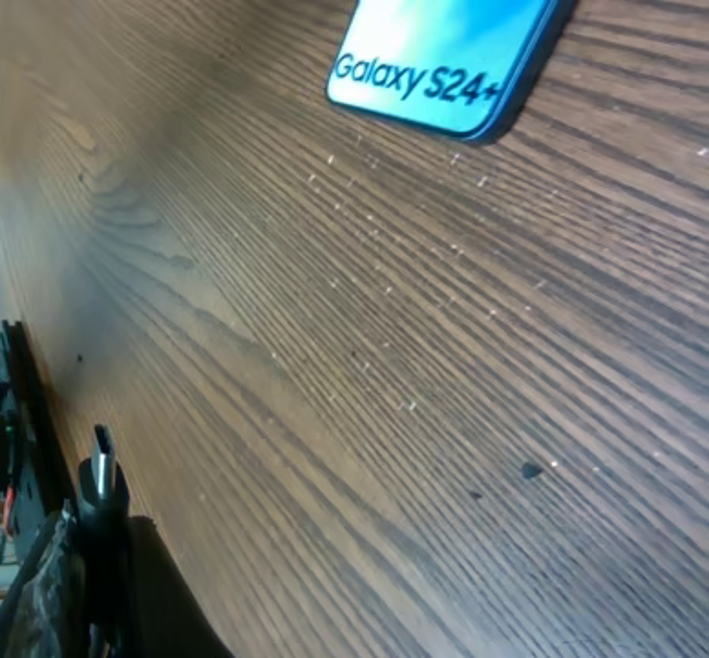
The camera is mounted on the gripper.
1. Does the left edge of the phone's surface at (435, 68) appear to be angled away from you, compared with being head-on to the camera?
Yes.
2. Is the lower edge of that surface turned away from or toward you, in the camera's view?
Toward.
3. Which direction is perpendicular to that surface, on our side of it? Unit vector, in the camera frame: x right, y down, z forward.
(-0.68, -0.11, -0.73)
